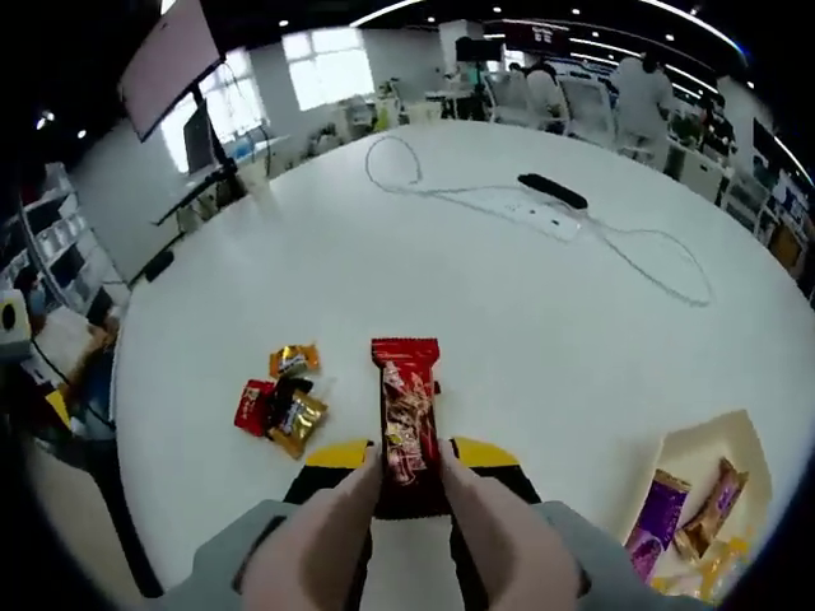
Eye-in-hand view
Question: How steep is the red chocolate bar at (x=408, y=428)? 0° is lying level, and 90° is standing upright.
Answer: 1°

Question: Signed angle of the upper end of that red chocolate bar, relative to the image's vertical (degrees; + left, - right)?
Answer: 4

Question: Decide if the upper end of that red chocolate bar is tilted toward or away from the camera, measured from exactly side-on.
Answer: away from the camera

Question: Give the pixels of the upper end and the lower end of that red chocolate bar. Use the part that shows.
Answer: (x=403, y=337) and (x=414, y=518)

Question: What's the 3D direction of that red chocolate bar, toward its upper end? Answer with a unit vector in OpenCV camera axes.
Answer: x=-0.05, y=-0.74, z=0.67

